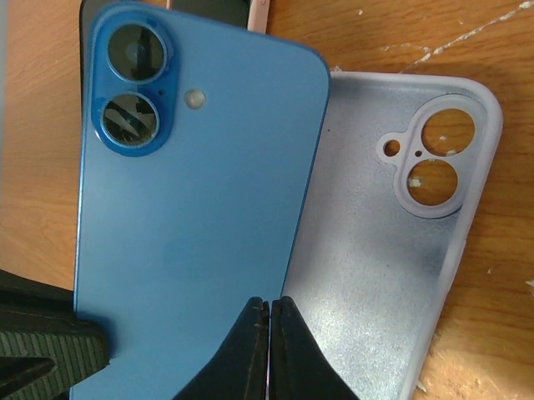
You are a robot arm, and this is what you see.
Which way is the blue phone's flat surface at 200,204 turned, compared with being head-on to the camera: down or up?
down
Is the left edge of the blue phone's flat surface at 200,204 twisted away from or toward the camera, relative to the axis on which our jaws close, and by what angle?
7 degrees toward
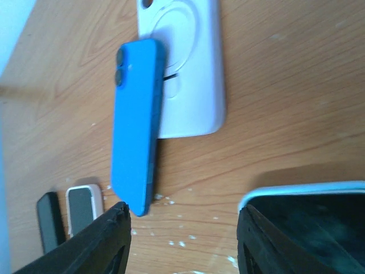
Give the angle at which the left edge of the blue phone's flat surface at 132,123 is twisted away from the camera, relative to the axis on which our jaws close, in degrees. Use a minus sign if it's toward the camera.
48
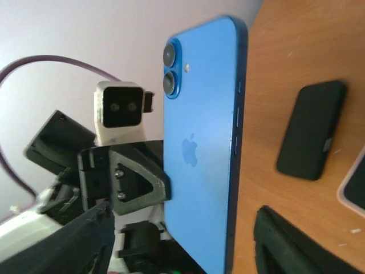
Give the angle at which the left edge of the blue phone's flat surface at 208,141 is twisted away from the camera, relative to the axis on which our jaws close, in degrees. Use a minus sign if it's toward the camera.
54
